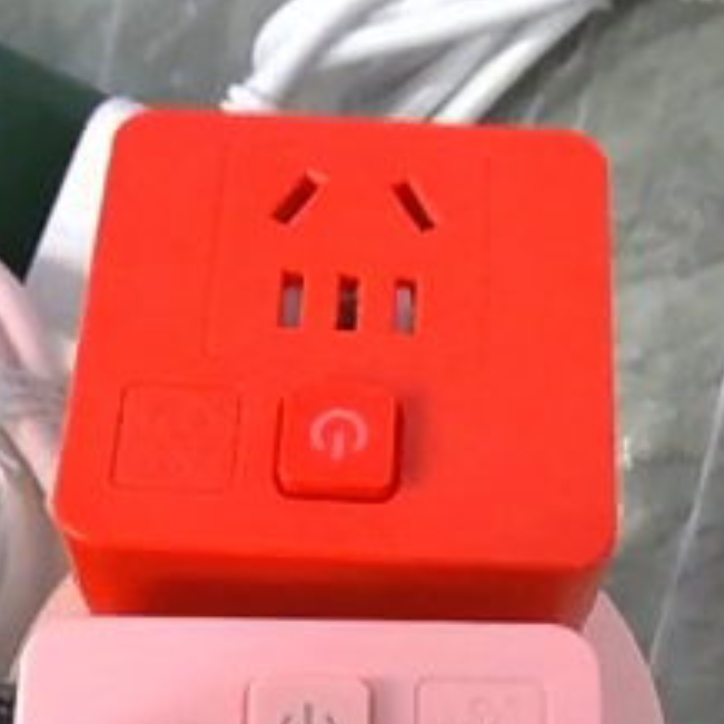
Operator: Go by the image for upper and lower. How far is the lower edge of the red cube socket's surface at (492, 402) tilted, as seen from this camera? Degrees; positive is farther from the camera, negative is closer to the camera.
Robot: -30
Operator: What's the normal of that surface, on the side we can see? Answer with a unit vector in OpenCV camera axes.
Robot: (0.00, -0.52, -0.86)
